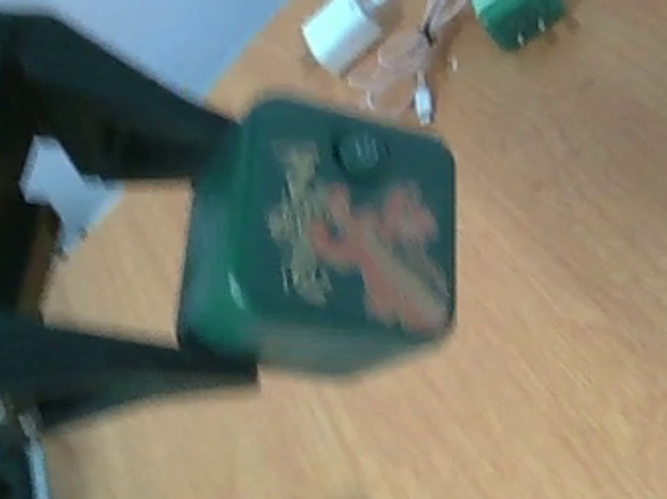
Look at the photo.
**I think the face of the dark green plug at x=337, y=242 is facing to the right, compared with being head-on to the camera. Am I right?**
Yes

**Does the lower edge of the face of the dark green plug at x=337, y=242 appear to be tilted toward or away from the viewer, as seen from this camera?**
Toward the viewer

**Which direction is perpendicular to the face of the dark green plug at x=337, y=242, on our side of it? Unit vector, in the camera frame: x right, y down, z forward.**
(0.35, -0.29, -0.89)

